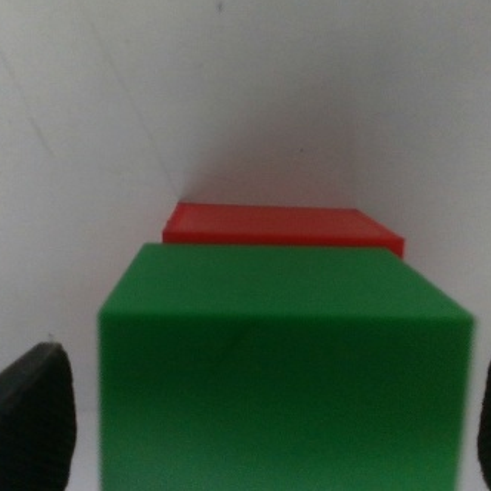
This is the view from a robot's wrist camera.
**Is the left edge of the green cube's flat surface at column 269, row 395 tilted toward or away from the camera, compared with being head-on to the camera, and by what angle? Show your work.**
Normal (right, down, forward): [0.08, 0.10, -0.99]
Result: 7° toward

